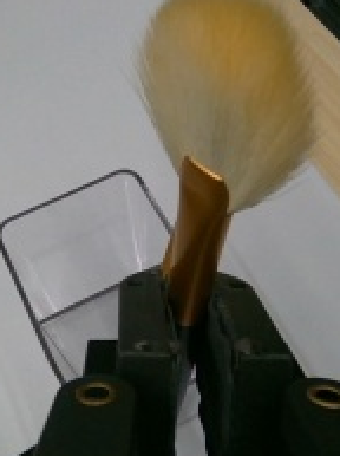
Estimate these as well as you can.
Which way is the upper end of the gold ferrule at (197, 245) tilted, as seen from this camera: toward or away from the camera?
toward the camera
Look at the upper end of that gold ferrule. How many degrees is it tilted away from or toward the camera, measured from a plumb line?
26° away from the camera
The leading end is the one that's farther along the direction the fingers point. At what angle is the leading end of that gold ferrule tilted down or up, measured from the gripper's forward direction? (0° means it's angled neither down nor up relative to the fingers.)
68° down
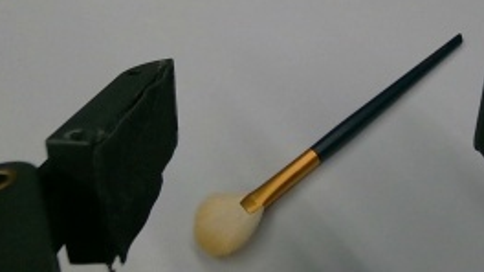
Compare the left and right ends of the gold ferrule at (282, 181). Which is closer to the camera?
the left end
